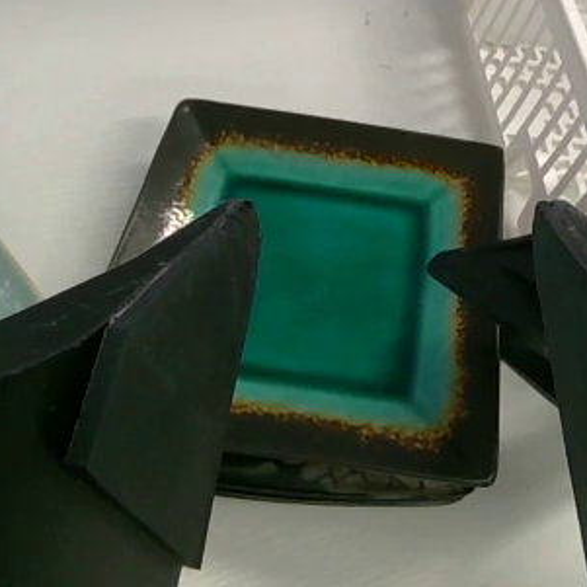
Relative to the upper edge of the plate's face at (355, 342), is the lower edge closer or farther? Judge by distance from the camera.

Closer

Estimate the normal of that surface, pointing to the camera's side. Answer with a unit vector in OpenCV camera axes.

(-0.01, -0.46, -0.89)

